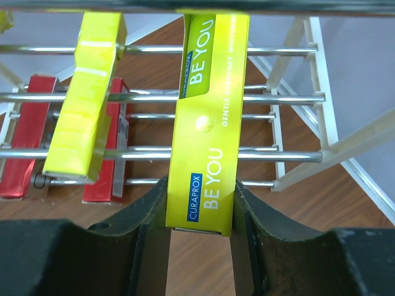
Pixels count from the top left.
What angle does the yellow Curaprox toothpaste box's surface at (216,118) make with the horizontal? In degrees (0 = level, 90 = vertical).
9 deg
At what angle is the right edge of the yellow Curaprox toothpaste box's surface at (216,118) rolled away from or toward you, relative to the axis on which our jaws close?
1 deg toward me
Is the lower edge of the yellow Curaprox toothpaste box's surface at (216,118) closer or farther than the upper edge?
closer
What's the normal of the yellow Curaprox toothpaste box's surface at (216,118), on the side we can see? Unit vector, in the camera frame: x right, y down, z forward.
(-0.05, -0.16, -0.99)
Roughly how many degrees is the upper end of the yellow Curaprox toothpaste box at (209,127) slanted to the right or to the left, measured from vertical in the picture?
7 deg to the right
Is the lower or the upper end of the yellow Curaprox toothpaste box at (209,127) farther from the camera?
the upper end
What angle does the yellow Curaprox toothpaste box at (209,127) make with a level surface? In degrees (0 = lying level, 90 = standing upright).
8 deg
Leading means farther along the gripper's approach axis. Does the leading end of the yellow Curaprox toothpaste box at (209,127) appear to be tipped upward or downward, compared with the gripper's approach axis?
upward
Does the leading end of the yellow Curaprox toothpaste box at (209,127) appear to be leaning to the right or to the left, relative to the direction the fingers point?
to the right
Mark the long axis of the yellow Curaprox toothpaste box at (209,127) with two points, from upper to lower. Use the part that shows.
(223,12) and (196,232)
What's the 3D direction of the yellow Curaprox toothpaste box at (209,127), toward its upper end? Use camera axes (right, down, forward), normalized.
(0.12, -0.98, 0.17)
